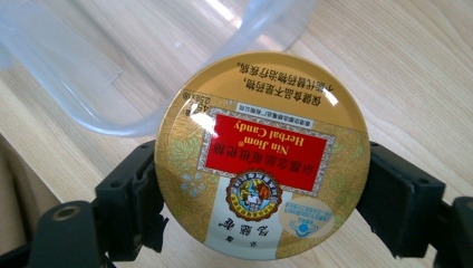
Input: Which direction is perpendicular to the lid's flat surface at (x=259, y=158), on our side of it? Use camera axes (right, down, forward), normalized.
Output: [-0.02, 0.13, -0.99]
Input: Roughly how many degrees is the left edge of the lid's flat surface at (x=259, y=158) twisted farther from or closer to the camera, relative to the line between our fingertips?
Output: Farther from the camera by 1 degree.
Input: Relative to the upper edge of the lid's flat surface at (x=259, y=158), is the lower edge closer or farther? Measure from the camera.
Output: Farther.
